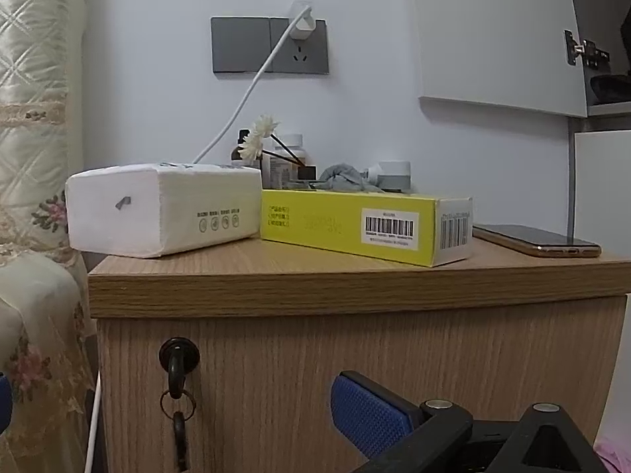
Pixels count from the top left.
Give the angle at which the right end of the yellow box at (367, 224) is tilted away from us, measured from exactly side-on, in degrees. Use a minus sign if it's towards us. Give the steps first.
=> Ends: right (473, 236); left (260, 214)
Axis, left to right (right, down, forward): (0.72, 0.09, -0.69)
Result: -40
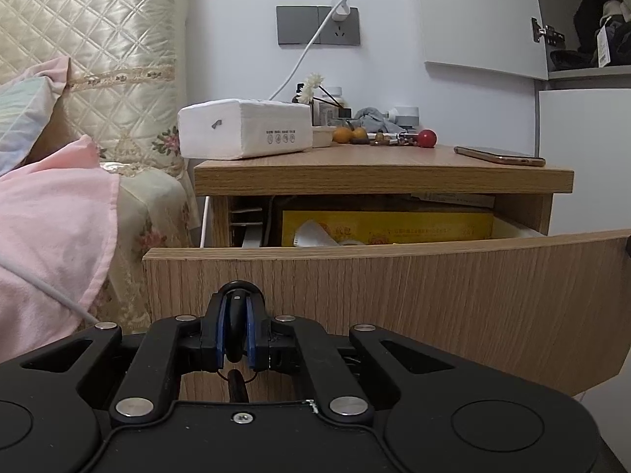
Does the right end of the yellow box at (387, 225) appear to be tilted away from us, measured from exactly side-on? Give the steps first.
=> Ends: right (492, 229); left (281, 221)
Axis, left to right (right, down, forward): (0.97, 0.03, 0.26)
Result: yes
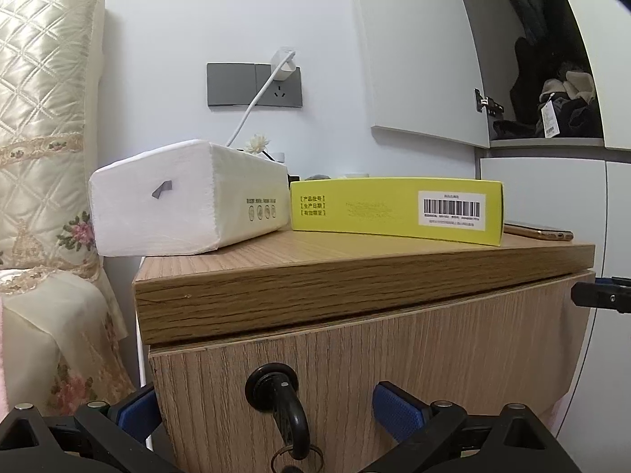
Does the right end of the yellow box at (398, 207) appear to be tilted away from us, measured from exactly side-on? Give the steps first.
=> Ends: right (503, 215); left (291, 206)
Axis, left to right (right, down, forward): (0.82, 0.05, -0.57)
Result: no
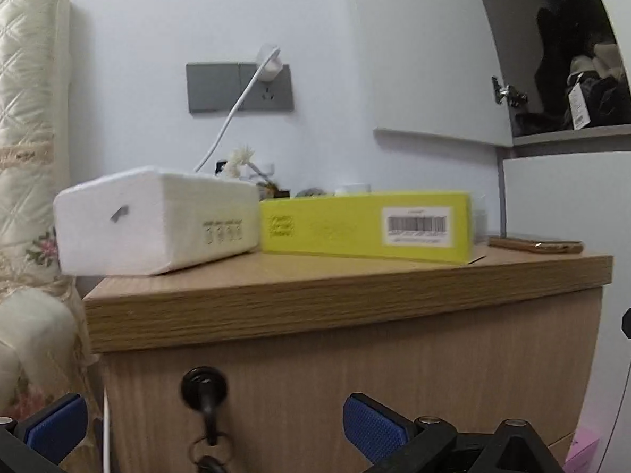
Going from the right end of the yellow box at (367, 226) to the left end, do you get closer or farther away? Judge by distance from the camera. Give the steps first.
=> Ends: left (261, 229); right (472, 226)
Axis, right to left (right, down, forward): (-0.79, 0.02, 0.61)
Result: farther away
